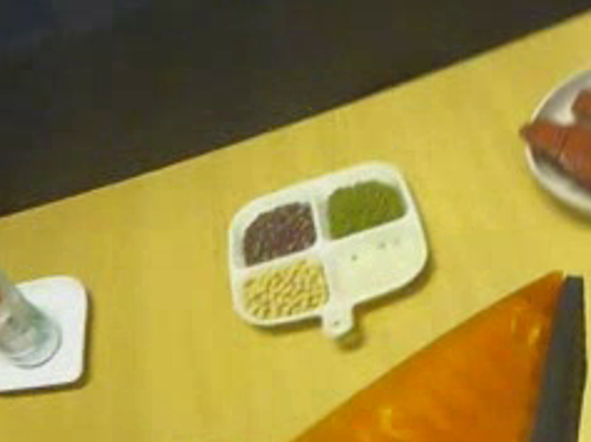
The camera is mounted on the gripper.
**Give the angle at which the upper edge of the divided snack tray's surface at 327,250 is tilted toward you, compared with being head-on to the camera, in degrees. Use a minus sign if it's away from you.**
-43

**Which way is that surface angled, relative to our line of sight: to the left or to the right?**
To the left.

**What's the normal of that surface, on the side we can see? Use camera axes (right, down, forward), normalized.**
(-0.32, -0.68, -0.65)

